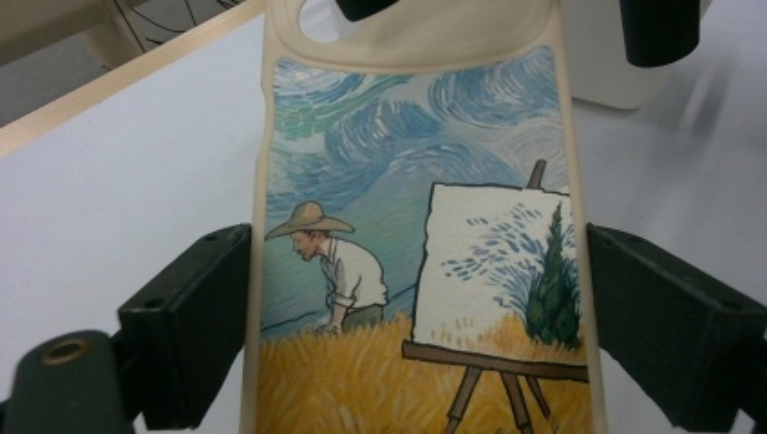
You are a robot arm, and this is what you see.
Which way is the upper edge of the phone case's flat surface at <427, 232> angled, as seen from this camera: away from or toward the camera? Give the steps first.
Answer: Normal (right, down, forward): (-0.02, -0.21, -0.98)
Result: away
